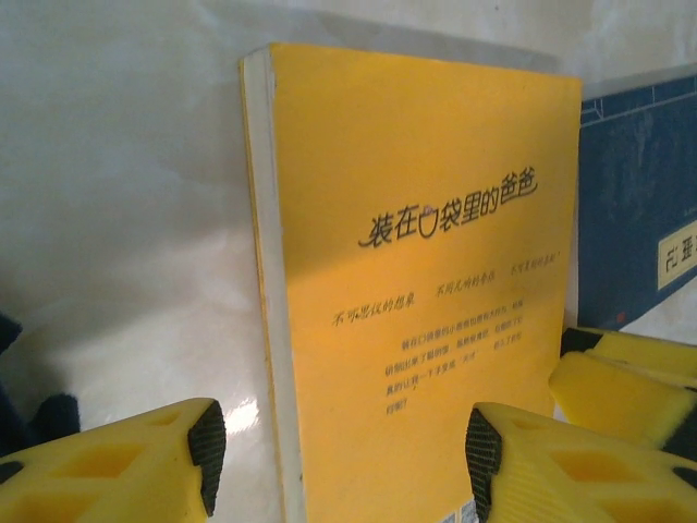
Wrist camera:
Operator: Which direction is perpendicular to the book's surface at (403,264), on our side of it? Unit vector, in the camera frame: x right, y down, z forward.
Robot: x=0.55, y=0.18, z=-0.81
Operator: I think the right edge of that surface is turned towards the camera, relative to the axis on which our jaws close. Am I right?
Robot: No
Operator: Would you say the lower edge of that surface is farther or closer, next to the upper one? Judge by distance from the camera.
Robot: Farther
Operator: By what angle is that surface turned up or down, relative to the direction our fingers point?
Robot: 14° up
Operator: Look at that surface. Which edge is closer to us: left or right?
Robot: The left edge
